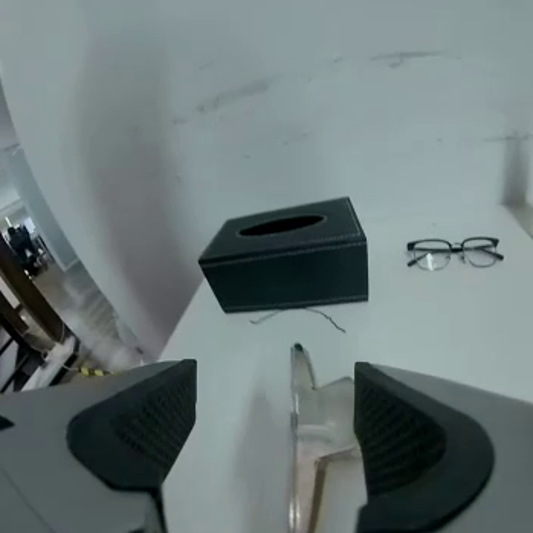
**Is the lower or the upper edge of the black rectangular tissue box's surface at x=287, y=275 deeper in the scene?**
the lower edge

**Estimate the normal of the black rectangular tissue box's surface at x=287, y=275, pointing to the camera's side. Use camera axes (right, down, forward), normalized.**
(-0.18, 0.58, -0.80)

